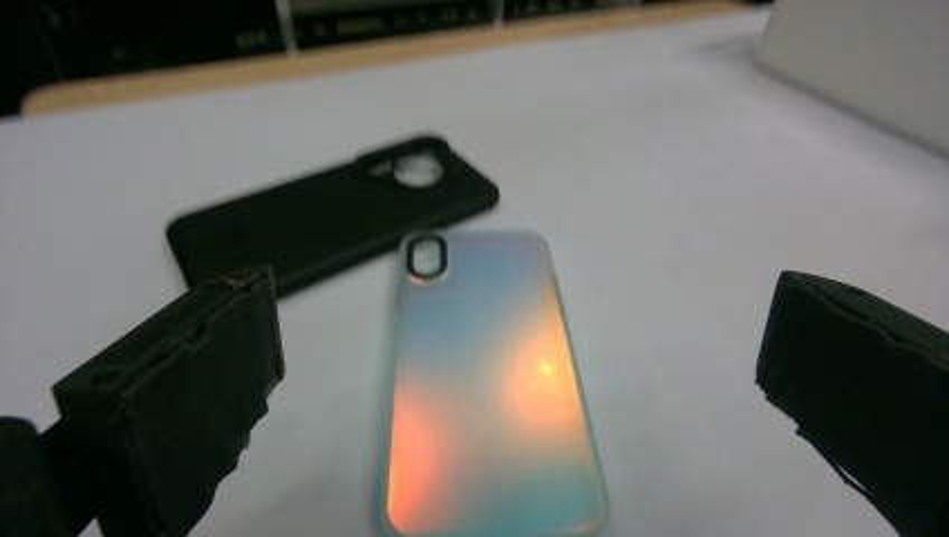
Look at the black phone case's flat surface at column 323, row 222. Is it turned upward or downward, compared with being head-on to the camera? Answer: Up.
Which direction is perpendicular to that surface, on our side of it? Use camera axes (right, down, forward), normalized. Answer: [0.07, -0.68, -0.73]
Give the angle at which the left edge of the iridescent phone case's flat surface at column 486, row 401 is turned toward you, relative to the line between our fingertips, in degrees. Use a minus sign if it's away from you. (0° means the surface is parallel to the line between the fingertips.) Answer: 3
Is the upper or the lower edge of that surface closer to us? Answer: Lower.
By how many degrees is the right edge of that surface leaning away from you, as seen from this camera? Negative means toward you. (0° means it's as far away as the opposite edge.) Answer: 5
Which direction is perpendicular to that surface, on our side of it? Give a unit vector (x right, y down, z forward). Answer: [0.05, -0.70, -0.71]
